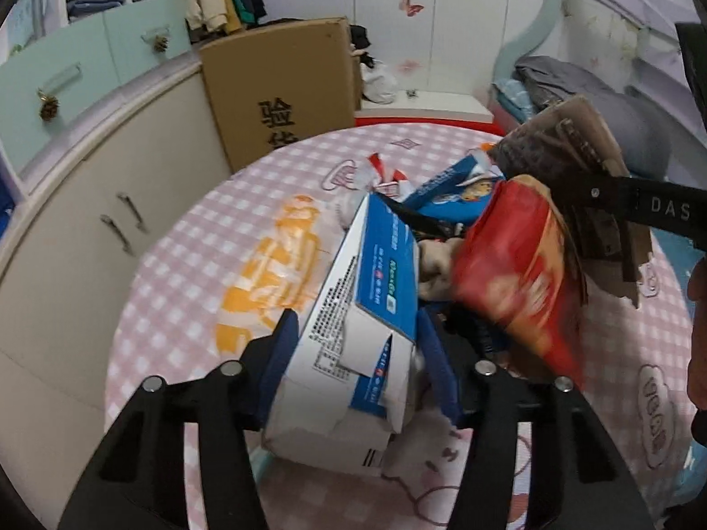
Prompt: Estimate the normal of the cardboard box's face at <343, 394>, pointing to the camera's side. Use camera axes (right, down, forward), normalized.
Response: [0.50, -0.25, -0.83]

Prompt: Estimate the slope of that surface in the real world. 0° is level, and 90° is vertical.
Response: 38°.

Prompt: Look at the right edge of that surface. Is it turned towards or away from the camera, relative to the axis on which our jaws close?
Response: Away.

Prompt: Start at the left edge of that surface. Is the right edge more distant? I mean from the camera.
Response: Yes.

